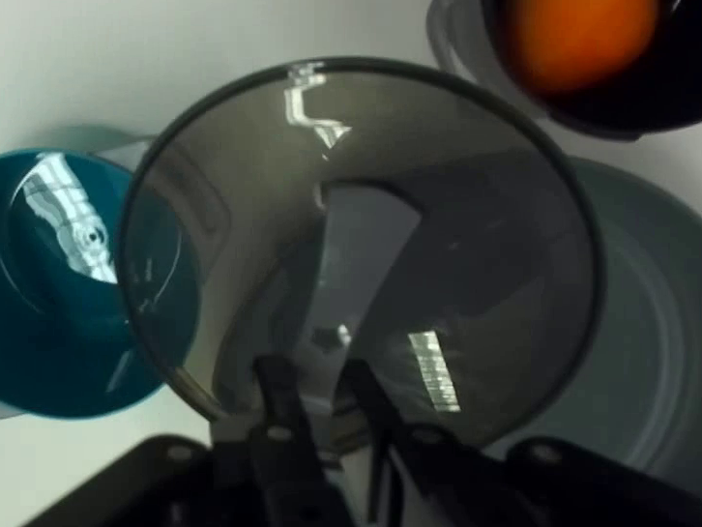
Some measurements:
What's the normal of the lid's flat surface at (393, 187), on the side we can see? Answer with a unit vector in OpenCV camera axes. [0.09, 0.21, -0.97]
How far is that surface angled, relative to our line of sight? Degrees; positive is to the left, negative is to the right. -8
